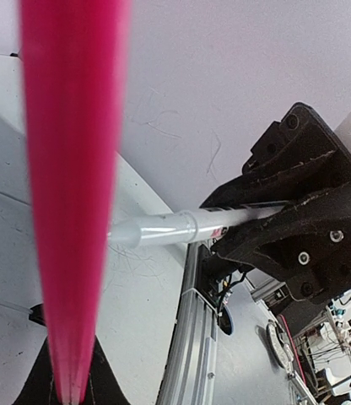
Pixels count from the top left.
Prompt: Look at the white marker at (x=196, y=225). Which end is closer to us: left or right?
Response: Left.

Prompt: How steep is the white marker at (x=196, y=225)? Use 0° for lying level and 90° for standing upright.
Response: 25°.

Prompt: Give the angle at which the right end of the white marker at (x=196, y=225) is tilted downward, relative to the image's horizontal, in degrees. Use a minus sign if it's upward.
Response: -11

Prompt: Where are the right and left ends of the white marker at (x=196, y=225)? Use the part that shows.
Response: (x=283, y=206) and (x=108, y=240)

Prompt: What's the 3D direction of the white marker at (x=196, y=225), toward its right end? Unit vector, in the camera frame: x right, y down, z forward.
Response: (0.77, -0.09, 0.63)

